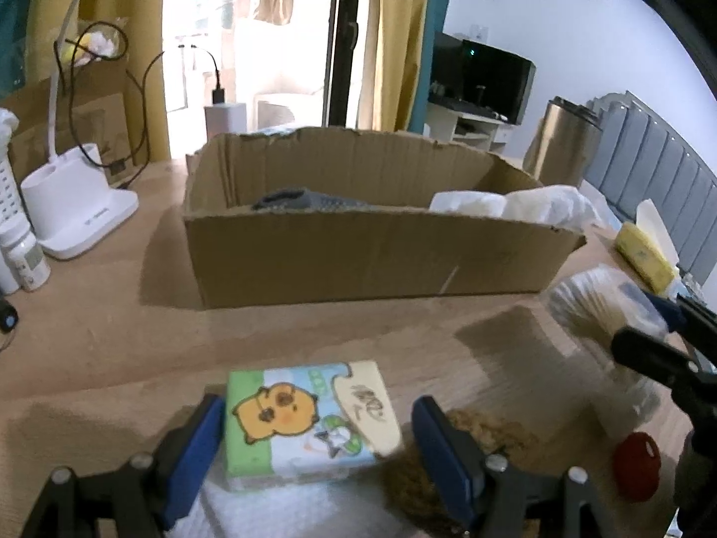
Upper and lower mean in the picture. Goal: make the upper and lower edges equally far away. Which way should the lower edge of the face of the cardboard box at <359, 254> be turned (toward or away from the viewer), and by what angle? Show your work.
Normal (right, down, forward): (0.19, 0.77, -0.60)
Result: Turn it toward the viewer by 49°
